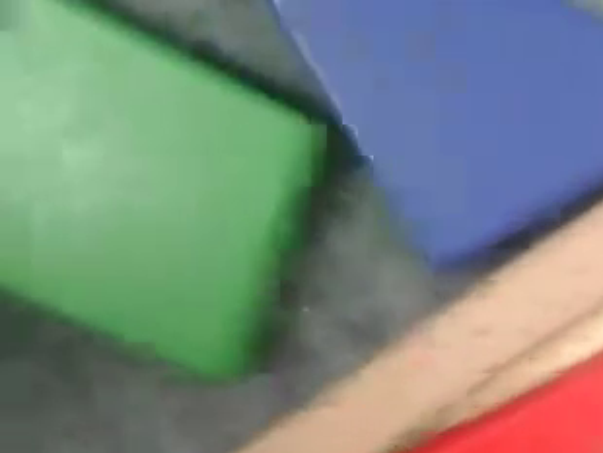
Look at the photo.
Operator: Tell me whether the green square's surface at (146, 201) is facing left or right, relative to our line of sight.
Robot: Left.
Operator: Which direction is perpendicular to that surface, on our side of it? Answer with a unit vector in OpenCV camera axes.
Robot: x=-0.25, y=0.07, z=-0.97
